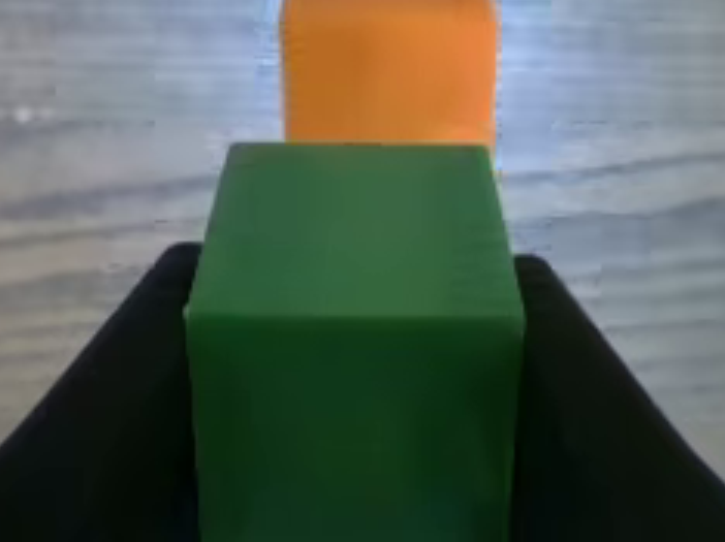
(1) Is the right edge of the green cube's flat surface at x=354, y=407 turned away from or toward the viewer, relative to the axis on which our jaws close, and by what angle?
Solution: 1 deg toward the viewer.
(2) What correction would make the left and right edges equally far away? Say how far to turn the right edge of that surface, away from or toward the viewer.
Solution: Turn it 1 deg away from the viewer.
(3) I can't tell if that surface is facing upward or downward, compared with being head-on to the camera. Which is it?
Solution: Downward.
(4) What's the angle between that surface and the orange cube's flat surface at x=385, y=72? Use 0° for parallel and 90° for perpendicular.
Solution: 4 deg.
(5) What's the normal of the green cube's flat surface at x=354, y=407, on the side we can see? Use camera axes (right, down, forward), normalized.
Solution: [-0.01, 0.51, -0.86]
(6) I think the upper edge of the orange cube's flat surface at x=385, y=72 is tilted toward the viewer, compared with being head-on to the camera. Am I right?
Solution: Yep.
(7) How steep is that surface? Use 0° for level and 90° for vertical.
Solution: 4 deg.
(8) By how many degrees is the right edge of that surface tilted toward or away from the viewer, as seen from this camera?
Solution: 1 deg toward the viewer.
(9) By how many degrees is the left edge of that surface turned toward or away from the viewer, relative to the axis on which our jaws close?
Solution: 2 deg away from the viewer.
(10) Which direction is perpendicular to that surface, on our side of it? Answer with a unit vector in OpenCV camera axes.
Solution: [-0.05, 0.56, -0.83]
